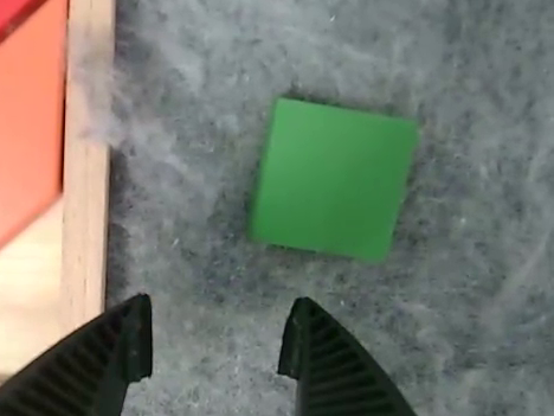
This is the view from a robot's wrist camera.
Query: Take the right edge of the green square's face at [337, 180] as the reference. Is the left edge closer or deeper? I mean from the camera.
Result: closer
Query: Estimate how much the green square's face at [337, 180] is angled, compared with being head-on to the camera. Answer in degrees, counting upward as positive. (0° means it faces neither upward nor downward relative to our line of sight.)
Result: -4
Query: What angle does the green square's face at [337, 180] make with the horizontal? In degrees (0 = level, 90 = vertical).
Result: 1°
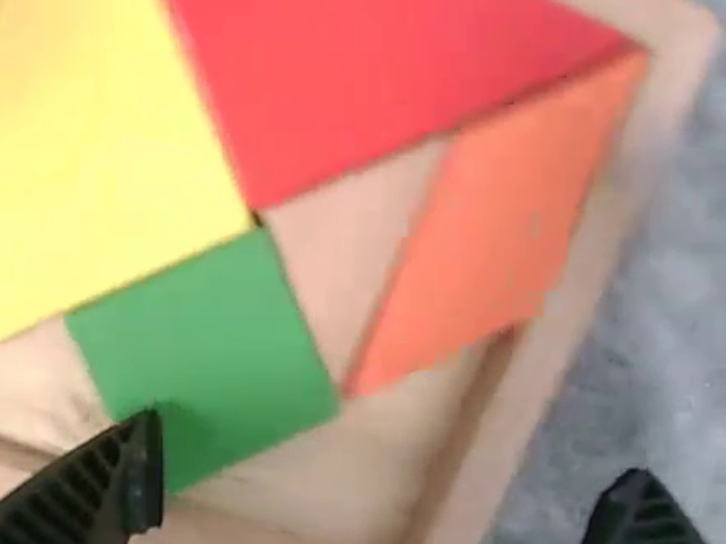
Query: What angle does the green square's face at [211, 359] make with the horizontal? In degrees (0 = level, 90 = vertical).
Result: 2°
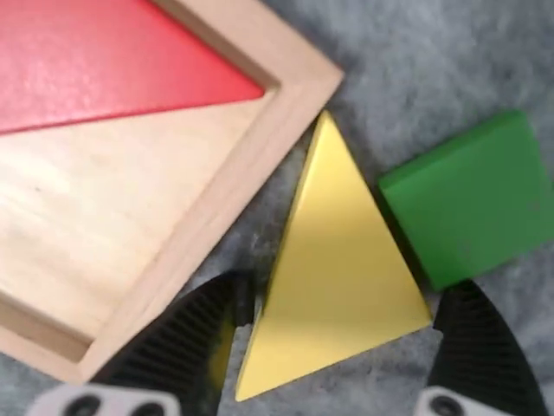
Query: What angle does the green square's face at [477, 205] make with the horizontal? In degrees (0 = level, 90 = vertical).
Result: 1°
